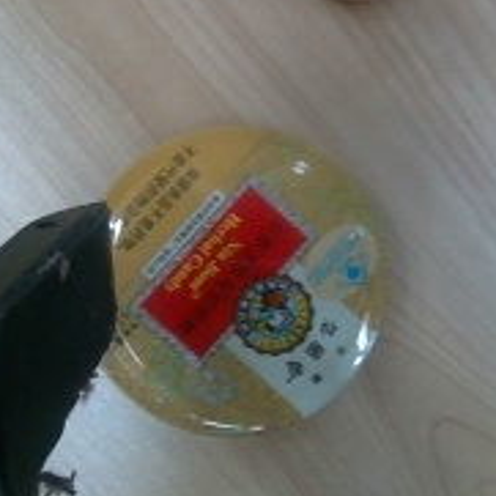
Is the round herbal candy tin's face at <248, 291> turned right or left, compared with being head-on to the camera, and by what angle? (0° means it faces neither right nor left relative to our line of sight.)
2° right.
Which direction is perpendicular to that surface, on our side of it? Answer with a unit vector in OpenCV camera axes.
x=0.03, y=0.03, z=-1.00
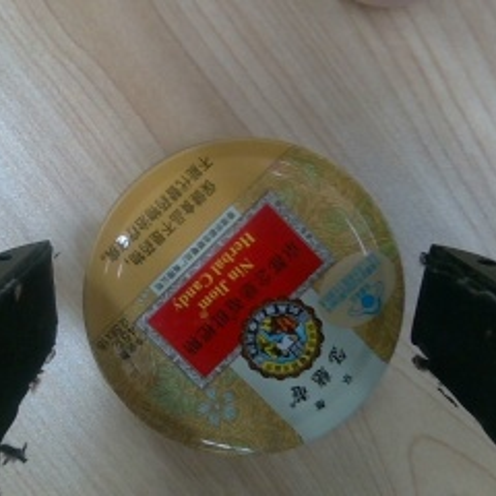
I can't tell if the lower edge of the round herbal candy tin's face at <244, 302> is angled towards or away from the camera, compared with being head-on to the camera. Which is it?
Away.
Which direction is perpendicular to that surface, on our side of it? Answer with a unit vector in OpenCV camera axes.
x=0.15, y=0.08, z=-0.99
